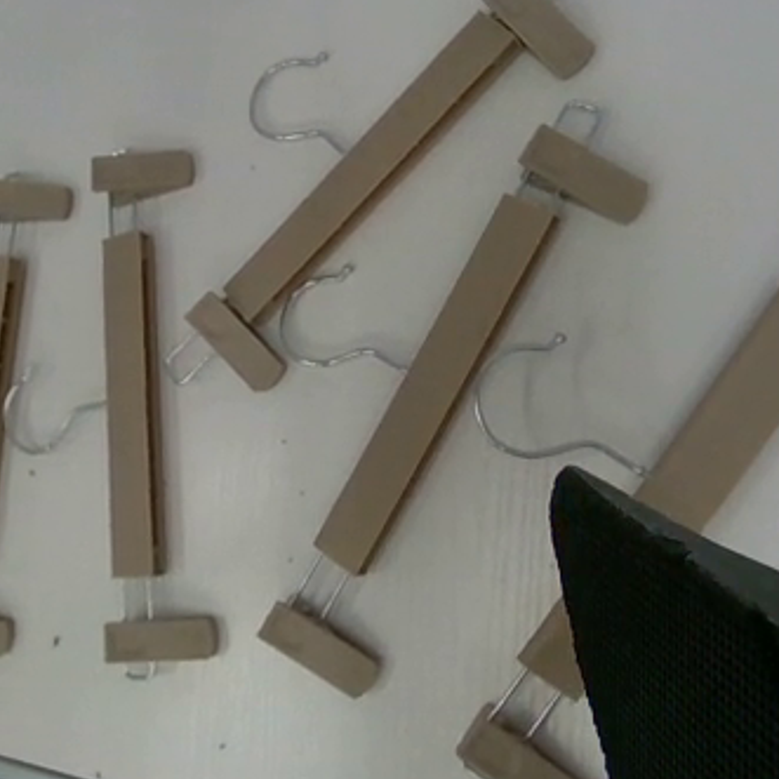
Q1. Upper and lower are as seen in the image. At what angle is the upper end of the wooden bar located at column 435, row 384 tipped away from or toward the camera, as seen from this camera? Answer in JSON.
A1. {"direction": "toward", "degrees": 3}

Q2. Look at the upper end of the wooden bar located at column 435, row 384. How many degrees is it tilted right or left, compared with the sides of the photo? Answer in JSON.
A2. {"direction": "right", "degrees": 29}

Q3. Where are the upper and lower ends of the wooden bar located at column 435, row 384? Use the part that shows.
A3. column 537, row 202 and column 335, row 563

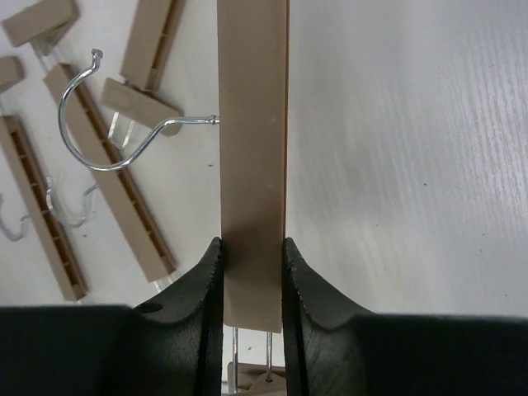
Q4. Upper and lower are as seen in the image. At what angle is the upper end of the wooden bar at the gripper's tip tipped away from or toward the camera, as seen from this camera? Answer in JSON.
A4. {"direction": "toward", "degrees": 14}

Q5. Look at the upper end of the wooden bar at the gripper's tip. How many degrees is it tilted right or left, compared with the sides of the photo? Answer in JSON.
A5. {"direction": "none", "degrees": 0}

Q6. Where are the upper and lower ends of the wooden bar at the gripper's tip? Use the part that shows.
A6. column 253, row 0 and column 252, row 332

